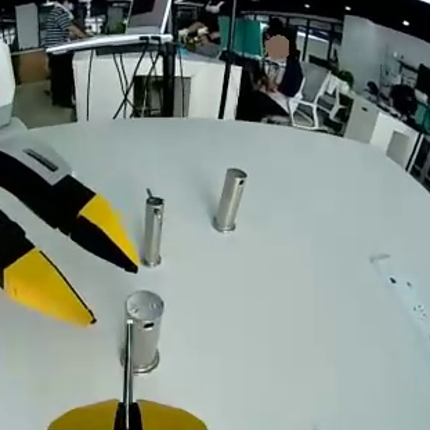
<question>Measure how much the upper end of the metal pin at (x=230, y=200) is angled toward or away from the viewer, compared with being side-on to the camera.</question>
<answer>29° toward</answer>
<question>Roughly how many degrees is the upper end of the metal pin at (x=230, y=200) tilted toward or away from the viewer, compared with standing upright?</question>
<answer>1° away</answer>
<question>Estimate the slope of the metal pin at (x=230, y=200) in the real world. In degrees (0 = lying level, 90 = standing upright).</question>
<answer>89°</answer>
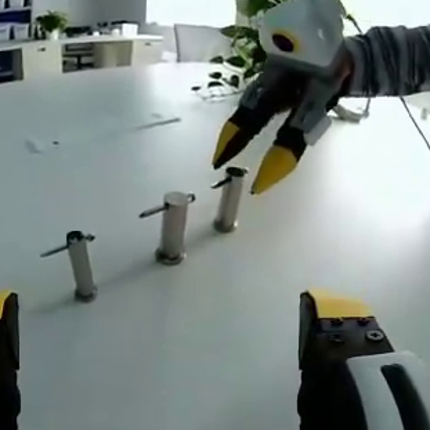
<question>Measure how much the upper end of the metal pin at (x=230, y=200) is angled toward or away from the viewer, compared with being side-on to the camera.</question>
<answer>33° toward</answer>
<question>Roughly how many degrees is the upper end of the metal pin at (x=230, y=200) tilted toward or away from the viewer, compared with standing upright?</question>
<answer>1° away</answer>
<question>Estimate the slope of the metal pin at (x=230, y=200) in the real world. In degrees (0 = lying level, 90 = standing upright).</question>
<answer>88°</answer>
